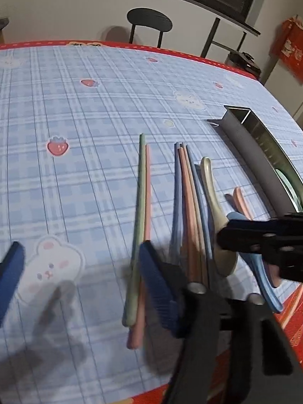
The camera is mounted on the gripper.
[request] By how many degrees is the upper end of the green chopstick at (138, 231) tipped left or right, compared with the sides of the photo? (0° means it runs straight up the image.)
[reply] 4 degrees right
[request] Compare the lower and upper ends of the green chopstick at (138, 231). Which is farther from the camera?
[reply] the upper end
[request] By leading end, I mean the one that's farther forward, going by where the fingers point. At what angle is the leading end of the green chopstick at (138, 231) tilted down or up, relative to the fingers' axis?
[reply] 42 degrees up
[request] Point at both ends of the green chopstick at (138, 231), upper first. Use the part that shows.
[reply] (142, 133) and (127, 327)
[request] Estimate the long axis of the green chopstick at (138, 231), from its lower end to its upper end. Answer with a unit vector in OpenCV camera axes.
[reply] x=0.02, y=-0.85, z=0.52
